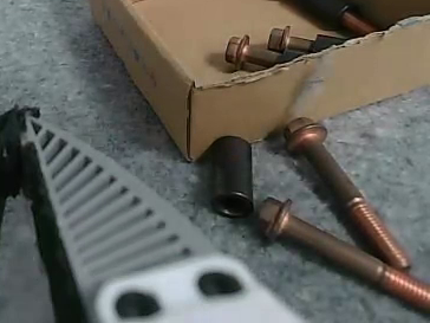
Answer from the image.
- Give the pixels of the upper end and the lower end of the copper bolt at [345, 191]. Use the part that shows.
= [291, 122] and [405, 270]
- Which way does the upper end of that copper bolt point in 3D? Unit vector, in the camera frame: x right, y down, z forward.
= x=-0.41, y=-0.74, z=0.53
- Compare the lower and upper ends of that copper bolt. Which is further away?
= upper
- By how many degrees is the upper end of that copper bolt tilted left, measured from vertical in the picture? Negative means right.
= 38
